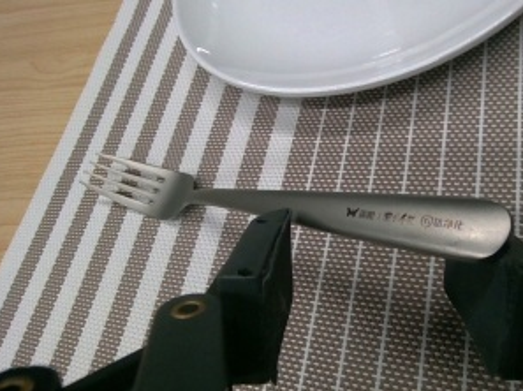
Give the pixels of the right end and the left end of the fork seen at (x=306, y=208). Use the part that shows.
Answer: (x=510, y=235) and (x=82, y=178)
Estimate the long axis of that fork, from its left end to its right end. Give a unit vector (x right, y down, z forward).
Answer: x=0.64, y=0.07, z=-0.76
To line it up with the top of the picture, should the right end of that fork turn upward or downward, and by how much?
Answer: Turn it 8° up
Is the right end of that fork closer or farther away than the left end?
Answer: Closer
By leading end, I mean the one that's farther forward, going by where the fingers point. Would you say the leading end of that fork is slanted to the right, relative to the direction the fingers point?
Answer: No
